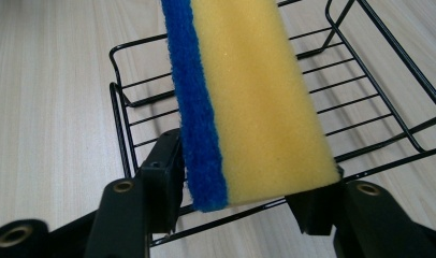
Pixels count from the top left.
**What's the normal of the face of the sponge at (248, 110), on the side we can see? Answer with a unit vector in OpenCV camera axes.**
[0.10, -0.31, -0.94]

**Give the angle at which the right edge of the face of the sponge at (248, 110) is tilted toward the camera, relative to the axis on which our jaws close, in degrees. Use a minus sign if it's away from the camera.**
-3

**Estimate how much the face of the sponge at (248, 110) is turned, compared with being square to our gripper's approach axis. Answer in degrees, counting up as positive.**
35

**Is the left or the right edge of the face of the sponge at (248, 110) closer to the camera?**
Left

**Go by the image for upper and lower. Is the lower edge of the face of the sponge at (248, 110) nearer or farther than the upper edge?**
Nearer

